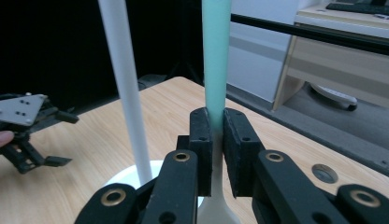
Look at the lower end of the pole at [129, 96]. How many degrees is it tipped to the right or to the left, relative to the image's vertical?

right by 11°

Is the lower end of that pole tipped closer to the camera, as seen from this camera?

no

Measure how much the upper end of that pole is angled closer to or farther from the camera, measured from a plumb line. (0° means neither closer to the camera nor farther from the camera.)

closer by 2°

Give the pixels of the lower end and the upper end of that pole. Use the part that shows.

[146, 183] and [111, 0]

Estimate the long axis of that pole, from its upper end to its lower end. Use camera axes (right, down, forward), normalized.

x=-0.03, y=0.80, z=0.60

